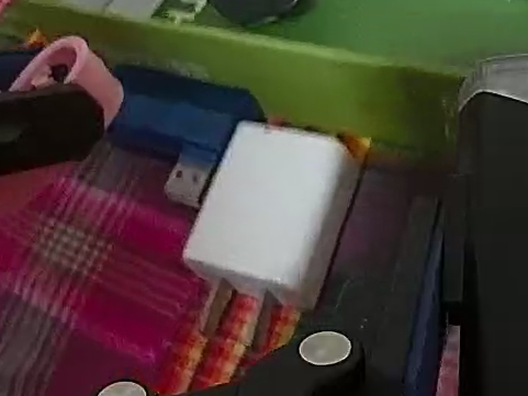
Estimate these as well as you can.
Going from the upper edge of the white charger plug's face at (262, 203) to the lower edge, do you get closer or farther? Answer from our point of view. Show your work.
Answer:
Normal (right, down, forward): x=-0.32, y=-0.45, z=-0.83
Result: closer
